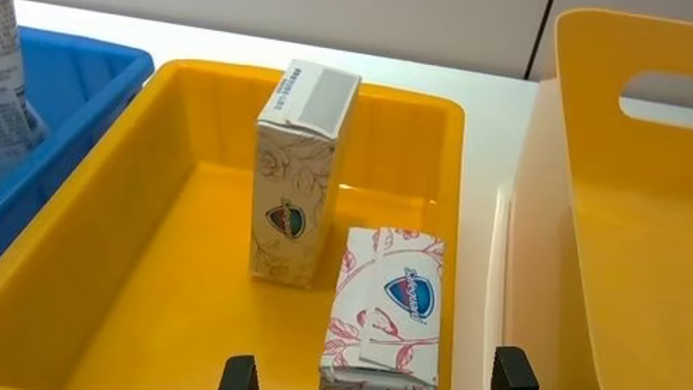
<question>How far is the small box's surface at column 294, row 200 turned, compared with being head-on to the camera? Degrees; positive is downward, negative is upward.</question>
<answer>37</answer>
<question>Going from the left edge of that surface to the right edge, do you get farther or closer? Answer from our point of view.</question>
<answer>Closer.</answer>
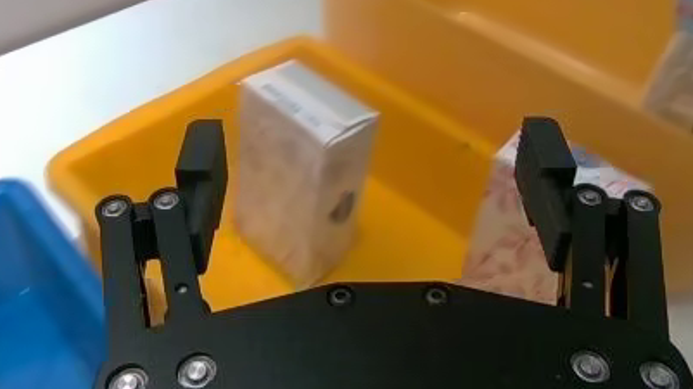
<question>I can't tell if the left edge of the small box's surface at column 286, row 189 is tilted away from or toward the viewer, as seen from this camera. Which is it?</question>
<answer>Away.</answer>
